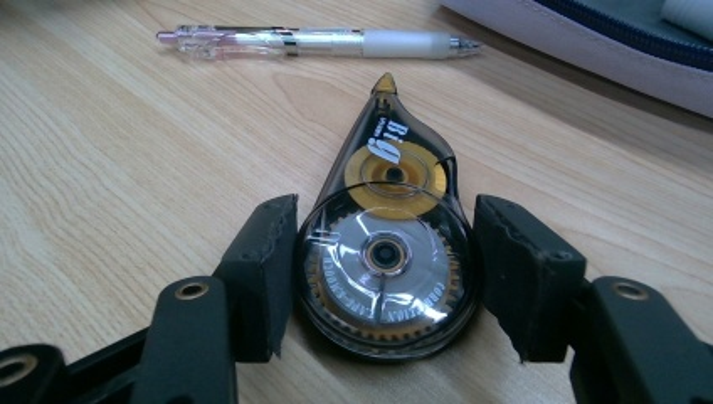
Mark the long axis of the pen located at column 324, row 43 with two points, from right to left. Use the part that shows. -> column 479, row 45 and column 157, row 41
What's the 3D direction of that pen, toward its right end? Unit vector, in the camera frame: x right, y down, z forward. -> (1.00, 0.02, -0.02)
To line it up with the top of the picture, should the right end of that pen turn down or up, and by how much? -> turn it up by 1 deg
